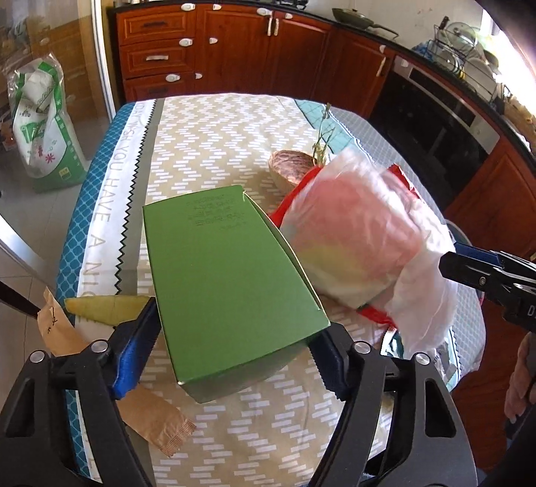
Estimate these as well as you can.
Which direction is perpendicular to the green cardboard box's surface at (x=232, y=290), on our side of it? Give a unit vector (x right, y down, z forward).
(0.17, -0.63, -0.75)
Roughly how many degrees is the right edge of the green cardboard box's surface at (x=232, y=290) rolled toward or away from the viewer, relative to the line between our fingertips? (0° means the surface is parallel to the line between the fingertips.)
2° away.
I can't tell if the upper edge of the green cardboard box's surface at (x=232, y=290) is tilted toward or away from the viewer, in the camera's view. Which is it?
Away.
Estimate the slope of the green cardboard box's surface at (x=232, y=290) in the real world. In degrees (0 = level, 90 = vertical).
8°.
